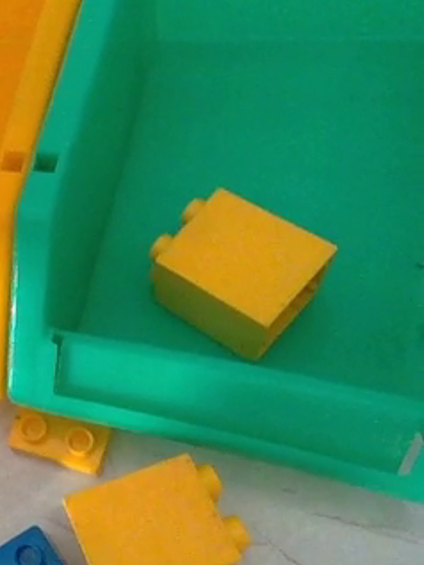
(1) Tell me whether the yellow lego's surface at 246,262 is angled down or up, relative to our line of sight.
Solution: Up
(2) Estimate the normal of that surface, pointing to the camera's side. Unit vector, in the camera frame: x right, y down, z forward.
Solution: x=0.06, y=-0.41, z=-0.91
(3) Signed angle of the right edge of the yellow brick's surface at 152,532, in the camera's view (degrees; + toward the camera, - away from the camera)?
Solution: 0
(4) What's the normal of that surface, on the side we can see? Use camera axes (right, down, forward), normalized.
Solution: x=0.05, y=-0.42, z=-0.90
